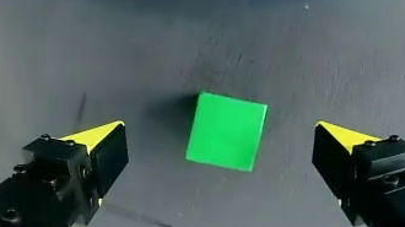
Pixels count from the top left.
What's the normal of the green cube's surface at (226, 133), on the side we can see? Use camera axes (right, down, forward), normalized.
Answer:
x=-0.05, y=0.09, z=-0.99
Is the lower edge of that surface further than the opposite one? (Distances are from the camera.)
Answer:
Yep.
